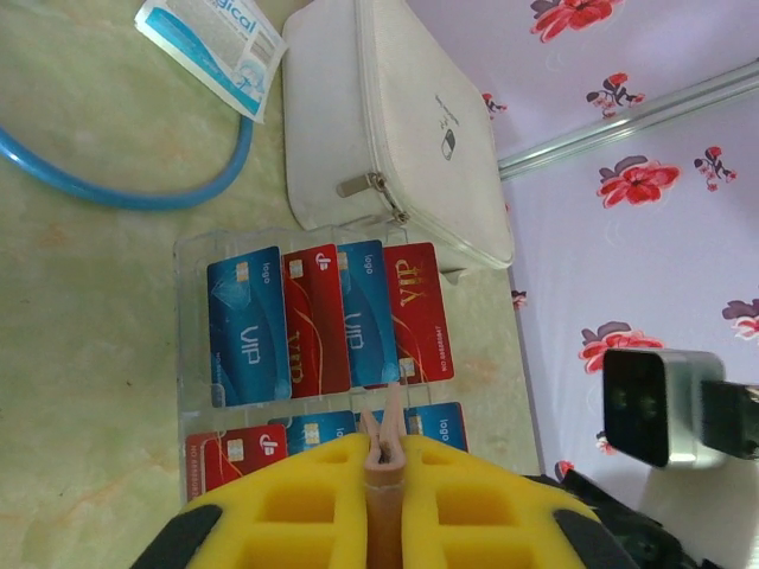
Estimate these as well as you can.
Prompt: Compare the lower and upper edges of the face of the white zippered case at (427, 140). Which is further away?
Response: The upper edge

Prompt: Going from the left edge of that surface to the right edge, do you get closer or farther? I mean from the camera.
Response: Farther

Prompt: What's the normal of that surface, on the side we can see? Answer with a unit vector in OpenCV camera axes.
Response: x=0.82, y=-0.22, z=-0.53

